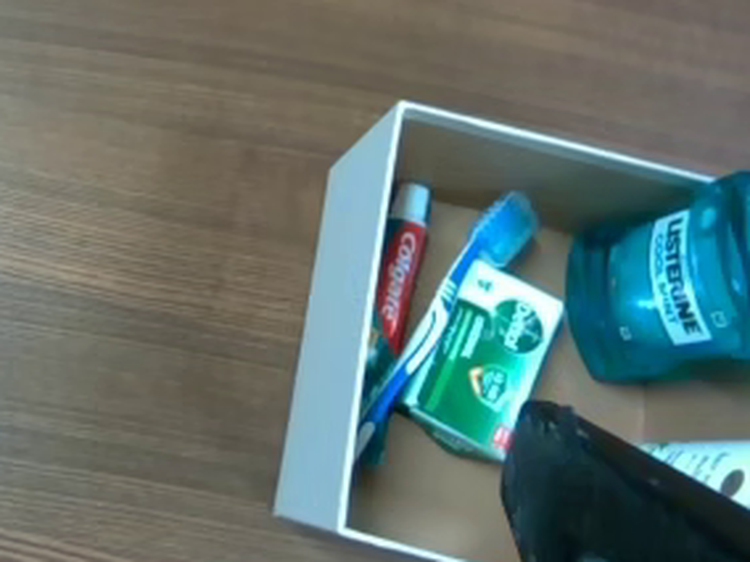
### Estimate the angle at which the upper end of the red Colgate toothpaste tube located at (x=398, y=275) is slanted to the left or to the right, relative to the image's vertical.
11 degrees right.

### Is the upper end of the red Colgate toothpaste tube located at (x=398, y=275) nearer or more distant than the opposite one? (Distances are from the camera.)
More distant.

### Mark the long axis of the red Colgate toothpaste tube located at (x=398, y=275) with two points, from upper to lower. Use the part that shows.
(x=416, y=184) and (x=380, y=367)

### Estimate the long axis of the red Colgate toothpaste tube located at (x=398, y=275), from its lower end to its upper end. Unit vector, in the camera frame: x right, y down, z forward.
x=0.21, y=-0.95, z=0.24

